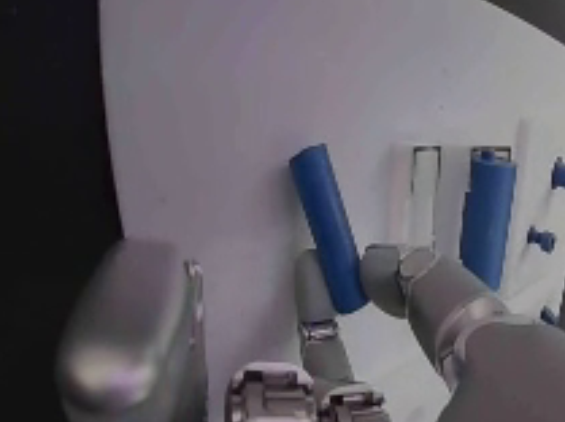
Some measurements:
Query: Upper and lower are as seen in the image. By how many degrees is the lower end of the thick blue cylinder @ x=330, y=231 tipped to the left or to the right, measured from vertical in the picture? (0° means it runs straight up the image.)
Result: Right by 17 deg.
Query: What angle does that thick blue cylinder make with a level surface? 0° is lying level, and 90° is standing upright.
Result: 16 deg.
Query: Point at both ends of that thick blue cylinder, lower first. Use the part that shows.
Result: x=355, y=311 and x=306, y=149
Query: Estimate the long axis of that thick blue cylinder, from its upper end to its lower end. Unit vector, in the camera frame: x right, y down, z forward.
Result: x=0.37, y=0.93, z=0.05
